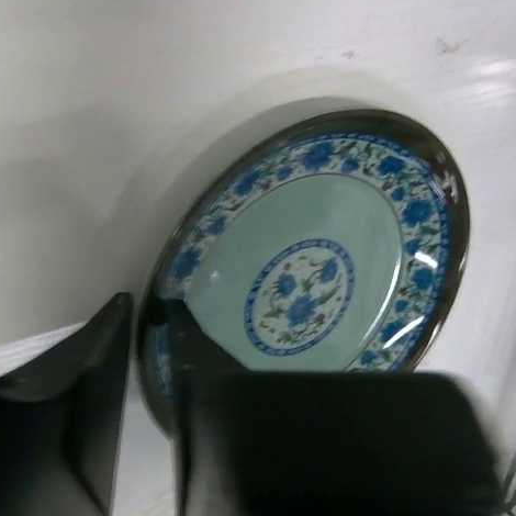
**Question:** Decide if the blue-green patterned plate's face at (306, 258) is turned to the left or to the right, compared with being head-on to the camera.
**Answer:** Right.

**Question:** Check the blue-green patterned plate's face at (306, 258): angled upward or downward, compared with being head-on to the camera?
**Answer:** Down.

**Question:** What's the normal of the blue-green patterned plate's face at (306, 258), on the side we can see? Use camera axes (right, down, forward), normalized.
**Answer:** x=0.50, y=0.40, z=-0.77

